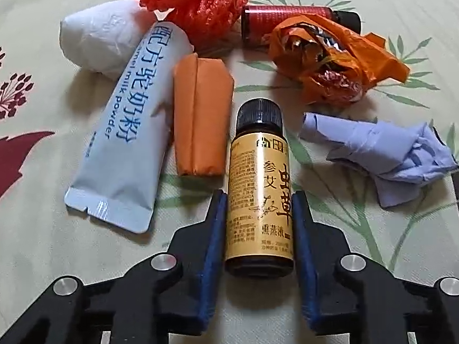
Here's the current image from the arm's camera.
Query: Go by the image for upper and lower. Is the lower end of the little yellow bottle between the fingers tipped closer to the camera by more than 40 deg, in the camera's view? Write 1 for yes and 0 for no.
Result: 0
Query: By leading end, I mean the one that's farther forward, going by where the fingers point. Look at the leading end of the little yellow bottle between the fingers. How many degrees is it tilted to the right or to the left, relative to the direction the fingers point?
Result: to the left by 2 deg
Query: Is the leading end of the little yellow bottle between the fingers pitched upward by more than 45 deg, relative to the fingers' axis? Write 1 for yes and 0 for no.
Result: 0
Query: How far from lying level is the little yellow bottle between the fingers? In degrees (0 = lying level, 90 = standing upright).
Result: 0 deg
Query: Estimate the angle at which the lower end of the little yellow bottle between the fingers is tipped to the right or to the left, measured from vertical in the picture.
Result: to the right by 2 deg
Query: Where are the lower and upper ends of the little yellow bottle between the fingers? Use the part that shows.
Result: x=263, y=278 and x=257, y=98
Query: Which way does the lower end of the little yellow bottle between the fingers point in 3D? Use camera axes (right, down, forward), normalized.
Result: x=-0.02, y=0.86, z=-0.50
